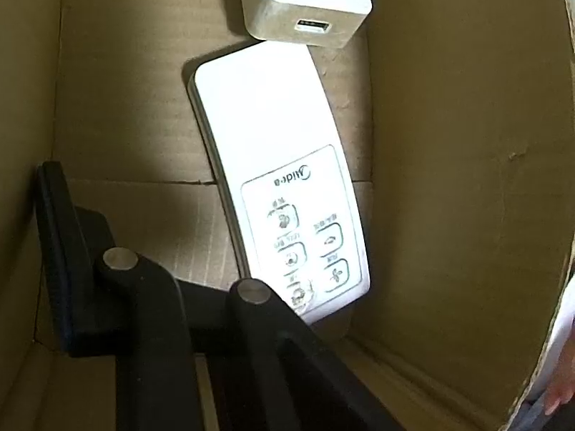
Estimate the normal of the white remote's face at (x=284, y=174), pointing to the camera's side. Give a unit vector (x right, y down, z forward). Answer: x=0.38, y=0.10, z=-0.92
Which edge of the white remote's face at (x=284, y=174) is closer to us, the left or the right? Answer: Left
